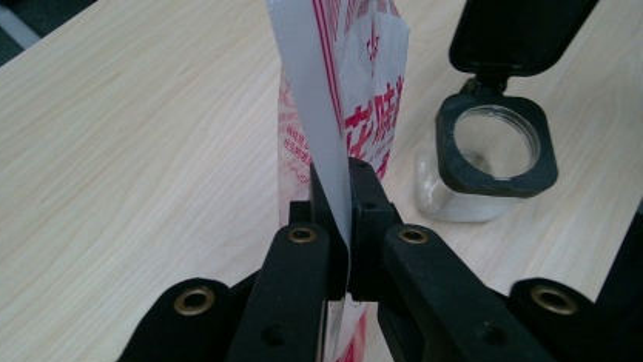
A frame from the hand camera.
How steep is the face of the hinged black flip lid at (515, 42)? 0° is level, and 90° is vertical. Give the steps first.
Normal (right, down, forward): [-0.07, 0.79, -0.61]
Up: [0.00, -0.40, -0.92]
Result: 76°
